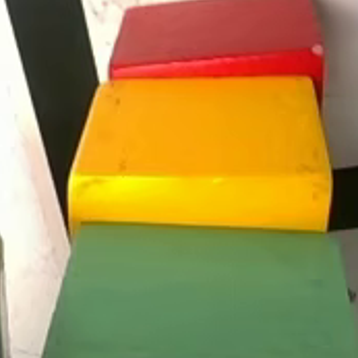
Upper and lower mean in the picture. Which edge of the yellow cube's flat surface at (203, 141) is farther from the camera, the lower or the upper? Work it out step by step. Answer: Normal (right, down, forward): x=-0.01, y=-0.87, z=-0.49
Result: the upper edge
